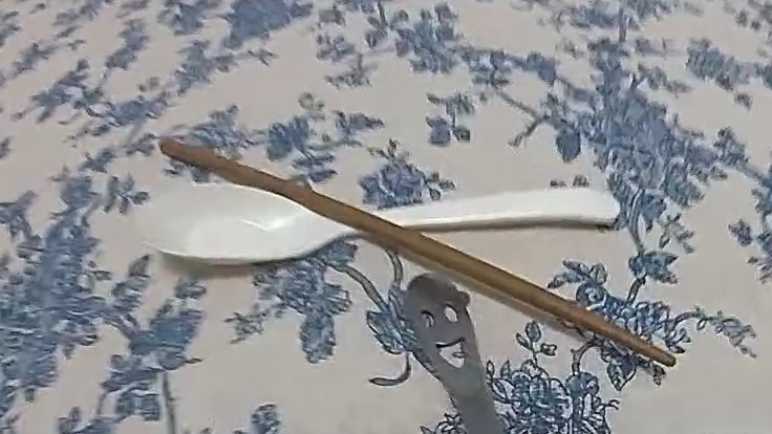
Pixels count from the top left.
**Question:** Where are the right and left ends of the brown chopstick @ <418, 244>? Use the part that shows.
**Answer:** <673, 364> and <159, 142>

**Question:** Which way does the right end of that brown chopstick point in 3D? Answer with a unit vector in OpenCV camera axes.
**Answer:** [0.81, 0.35, -0.46]

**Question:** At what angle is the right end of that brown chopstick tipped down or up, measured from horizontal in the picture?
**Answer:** 23 degrees down

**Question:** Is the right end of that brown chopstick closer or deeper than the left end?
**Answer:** closer

